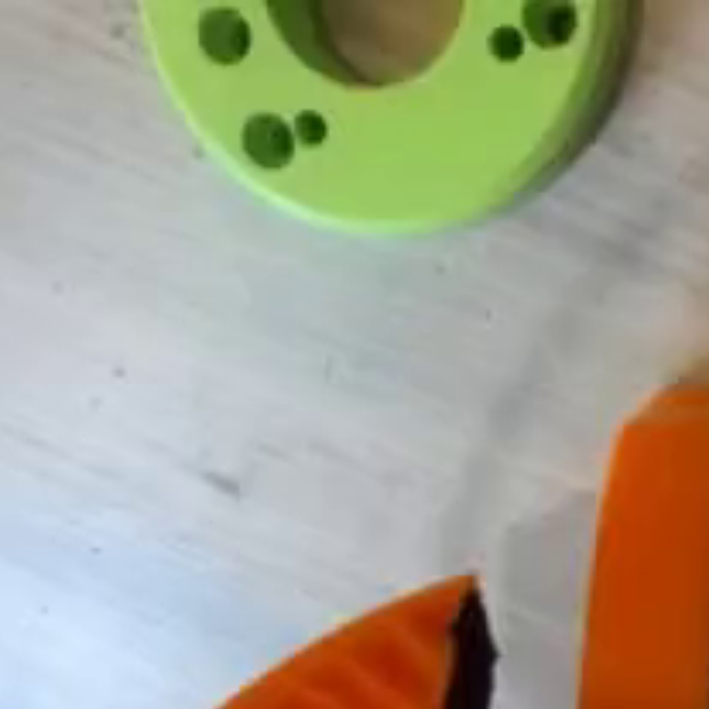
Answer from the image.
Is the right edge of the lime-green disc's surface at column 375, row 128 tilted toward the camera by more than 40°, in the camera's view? no
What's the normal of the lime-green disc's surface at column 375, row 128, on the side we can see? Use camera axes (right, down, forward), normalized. x=-0.37, y=0.01, z=-0.93
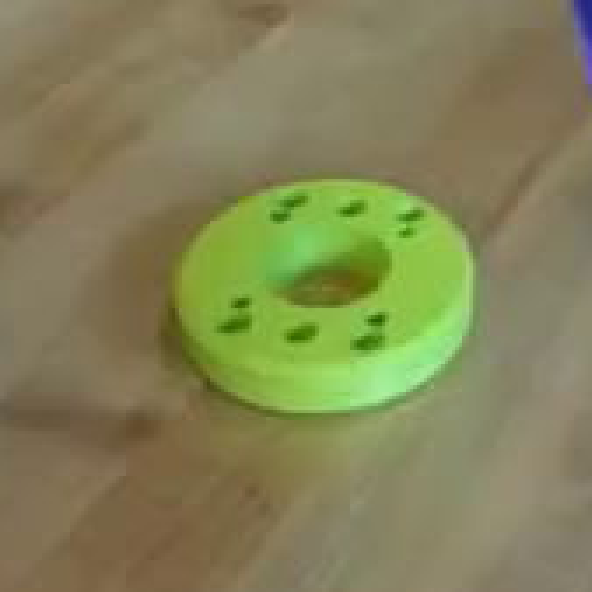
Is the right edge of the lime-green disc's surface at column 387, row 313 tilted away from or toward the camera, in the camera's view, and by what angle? toward the camera by 7°
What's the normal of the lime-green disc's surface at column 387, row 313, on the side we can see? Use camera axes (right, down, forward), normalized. x=-0.12, y=-0.72, z=-0.68
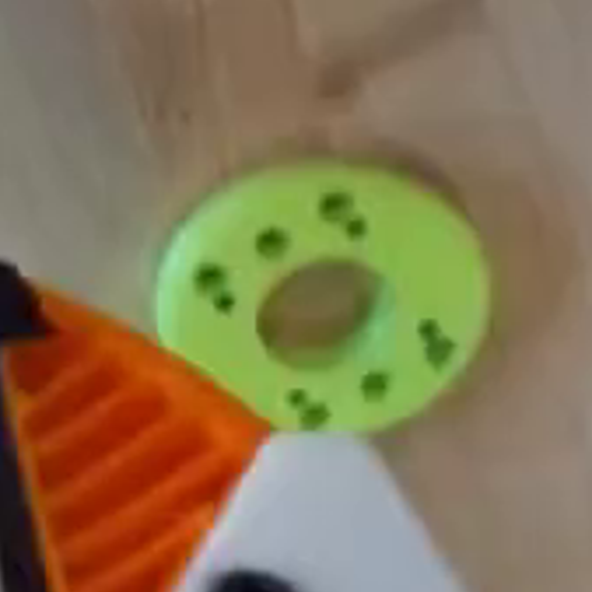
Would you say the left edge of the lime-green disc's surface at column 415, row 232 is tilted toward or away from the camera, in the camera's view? toward the camera
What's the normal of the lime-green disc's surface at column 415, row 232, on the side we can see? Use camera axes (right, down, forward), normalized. x=0.29, y=0.29, z=-0.91
